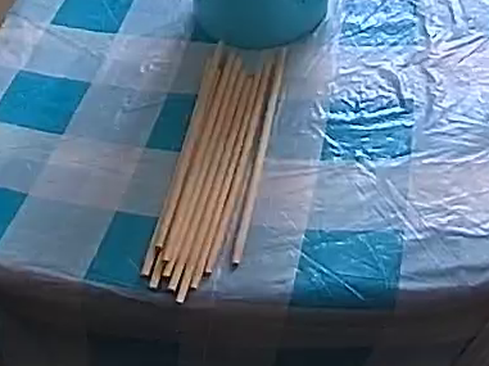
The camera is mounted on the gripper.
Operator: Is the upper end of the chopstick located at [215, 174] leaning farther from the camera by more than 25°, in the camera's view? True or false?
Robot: True.
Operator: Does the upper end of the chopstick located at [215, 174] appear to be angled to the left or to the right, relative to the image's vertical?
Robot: To the right.
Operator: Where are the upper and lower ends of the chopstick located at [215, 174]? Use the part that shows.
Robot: [258, 46] and [167, 299]
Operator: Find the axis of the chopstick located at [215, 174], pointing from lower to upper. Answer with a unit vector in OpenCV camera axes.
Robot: [0.20, -0.77, 0.61]
